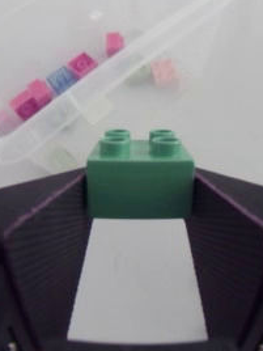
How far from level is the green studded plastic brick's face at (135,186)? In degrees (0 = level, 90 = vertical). 39 degrees
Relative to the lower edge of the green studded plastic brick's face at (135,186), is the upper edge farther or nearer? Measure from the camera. Nearer
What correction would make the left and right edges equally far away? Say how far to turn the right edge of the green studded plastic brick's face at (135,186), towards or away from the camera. Turn it away from the camera by 1 degree
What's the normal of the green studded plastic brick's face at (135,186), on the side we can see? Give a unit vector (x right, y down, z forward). [-0.03, 0.37, -0.93]
